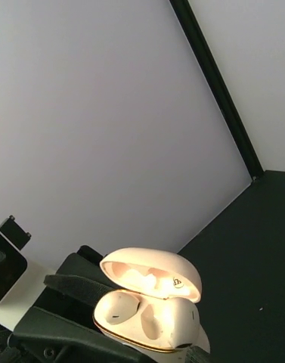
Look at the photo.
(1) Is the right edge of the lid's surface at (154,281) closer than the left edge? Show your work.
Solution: Normal (right, down, forward): [-0.51, 0.49, -0.70]
Result: yes
